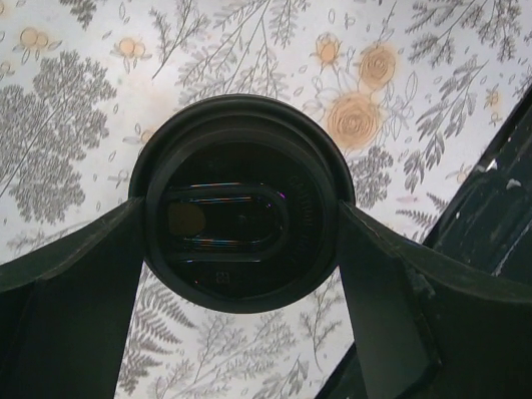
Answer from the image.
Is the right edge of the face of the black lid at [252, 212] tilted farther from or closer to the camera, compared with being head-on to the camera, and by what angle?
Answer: Closer by 3 deg.
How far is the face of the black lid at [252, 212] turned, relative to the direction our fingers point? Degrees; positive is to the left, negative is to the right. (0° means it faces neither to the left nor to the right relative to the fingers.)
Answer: 5
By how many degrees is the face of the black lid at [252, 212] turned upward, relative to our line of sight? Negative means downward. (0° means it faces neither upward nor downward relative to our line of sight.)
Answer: -14
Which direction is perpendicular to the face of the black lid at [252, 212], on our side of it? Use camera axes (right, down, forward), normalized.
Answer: (-0.02, 0.21, -0.98)
